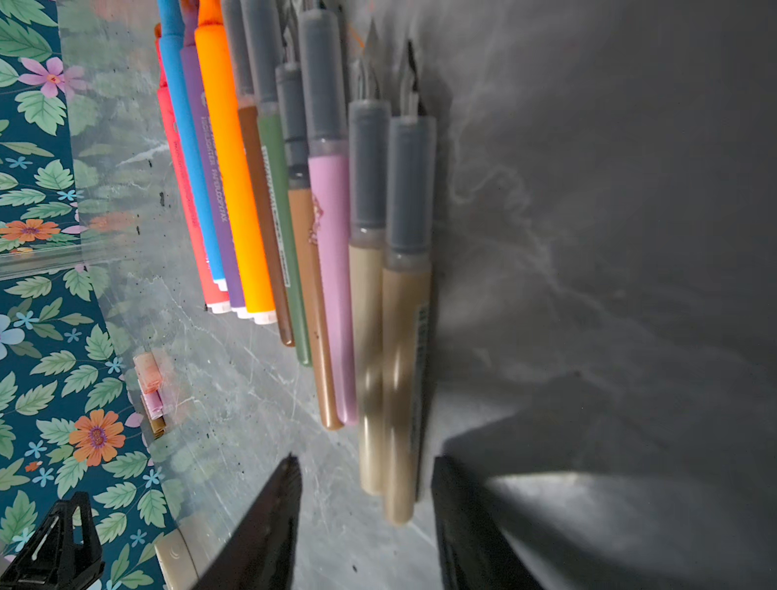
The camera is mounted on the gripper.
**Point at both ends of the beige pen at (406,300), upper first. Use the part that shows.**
(412,87) and (401,524)

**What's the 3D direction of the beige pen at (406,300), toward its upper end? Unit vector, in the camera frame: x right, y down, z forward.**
(0.01, -0.94, -0.34)

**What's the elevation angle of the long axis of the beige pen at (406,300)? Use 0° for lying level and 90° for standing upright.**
1 degree

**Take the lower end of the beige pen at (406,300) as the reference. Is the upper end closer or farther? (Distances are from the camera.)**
closer

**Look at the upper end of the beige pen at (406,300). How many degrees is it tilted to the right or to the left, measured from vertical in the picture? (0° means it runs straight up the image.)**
right by 1 degree

